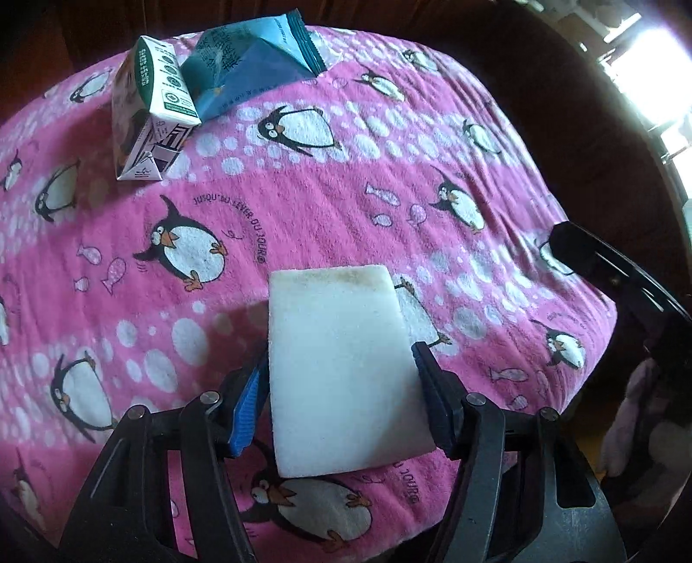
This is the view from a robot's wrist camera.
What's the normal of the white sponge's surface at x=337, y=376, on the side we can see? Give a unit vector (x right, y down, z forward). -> [0.08, -0.56, -0.83]
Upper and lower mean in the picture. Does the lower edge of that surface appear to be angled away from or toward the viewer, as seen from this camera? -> toward
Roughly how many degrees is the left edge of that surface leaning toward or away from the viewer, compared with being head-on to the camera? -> toward by 3 degrees
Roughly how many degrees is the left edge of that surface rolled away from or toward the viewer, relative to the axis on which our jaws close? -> toward by 3 degrees
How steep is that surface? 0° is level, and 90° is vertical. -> 23 degrees
